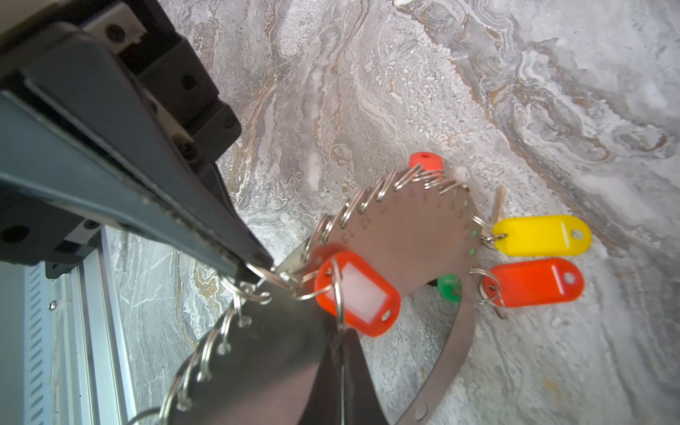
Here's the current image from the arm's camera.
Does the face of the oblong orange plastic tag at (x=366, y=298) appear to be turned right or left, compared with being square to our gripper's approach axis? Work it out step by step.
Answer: Normal (right, down, forward): [0.33, 0.17, -0.93]
Fingers: [0.00, -0.47, 0.88]
Result: Right.
